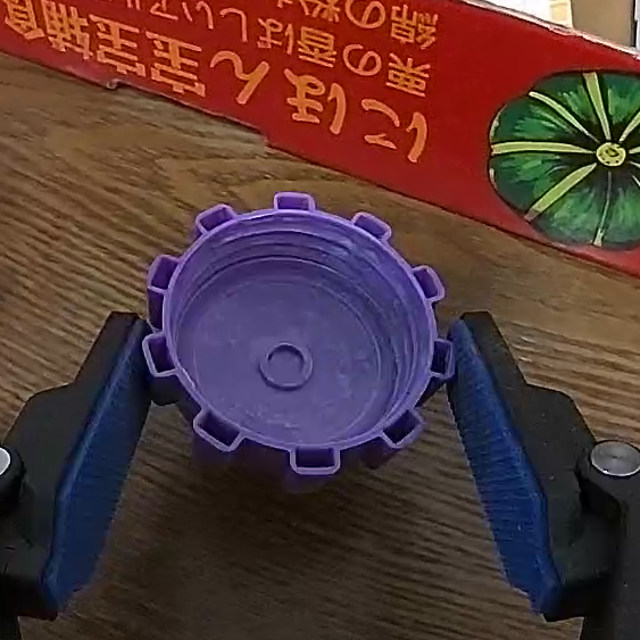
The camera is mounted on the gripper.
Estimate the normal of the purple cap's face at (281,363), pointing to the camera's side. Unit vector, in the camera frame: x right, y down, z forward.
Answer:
[0.13, -0.51, -0.85]
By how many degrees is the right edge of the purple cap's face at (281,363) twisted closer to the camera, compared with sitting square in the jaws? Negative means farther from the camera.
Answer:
-6
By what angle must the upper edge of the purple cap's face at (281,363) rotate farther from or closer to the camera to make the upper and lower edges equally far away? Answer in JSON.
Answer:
{"turn": "closer", "degrees": 27}
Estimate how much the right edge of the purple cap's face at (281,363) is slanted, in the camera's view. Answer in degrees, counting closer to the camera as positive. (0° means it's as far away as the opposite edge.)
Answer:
-6
